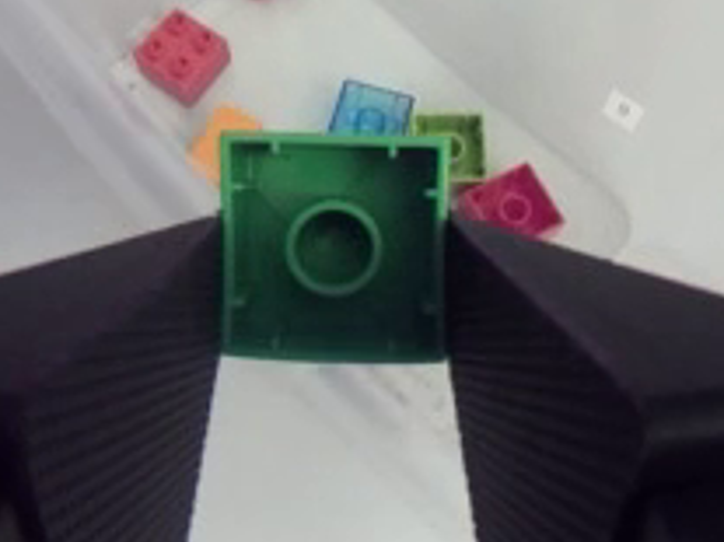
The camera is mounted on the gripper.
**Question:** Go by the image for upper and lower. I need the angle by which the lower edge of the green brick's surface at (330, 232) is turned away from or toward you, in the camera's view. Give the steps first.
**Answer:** Normal (right, down, forward): x=0.03, y=0.13, z=-0.99
Result: Away from me by 5 degrees.

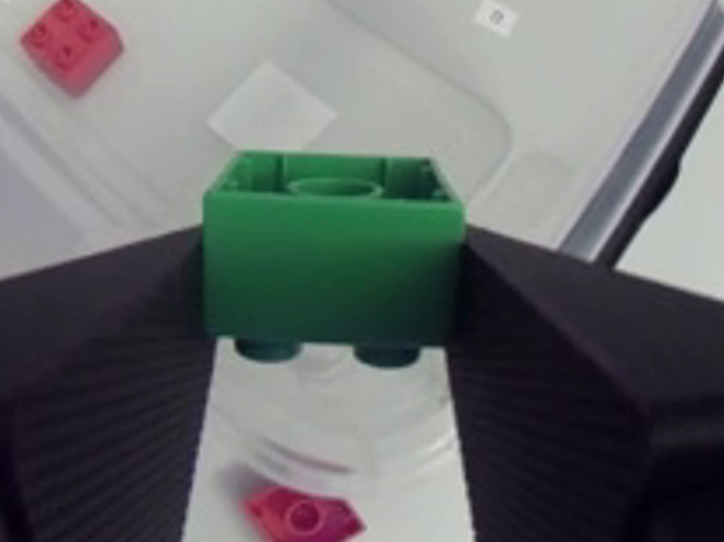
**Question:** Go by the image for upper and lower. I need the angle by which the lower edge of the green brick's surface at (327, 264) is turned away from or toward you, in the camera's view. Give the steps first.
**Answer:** Normal (right, down, forward): x=0.01, y=0.32, z=-0.95
Result: Away from me by 18 degrees.

